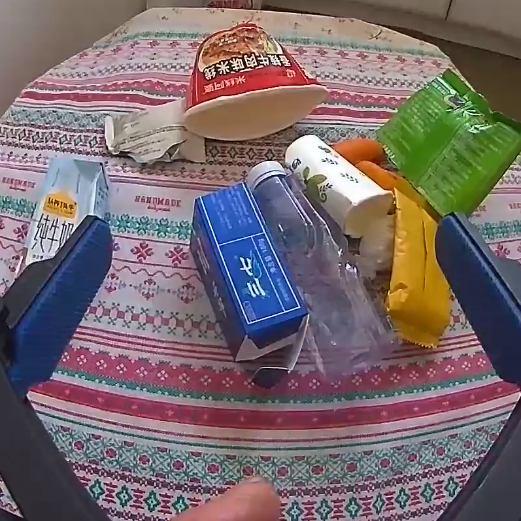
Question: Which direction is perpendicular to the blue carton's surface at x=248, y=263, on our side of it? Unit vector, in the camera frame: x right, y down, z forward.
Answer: (0.05, -0.48, -0.88)

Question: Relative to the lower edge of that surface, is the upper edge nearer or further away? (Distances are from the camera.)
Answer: further away

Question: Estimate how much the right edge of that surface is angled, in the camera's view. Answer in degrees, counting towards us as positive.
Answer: -2

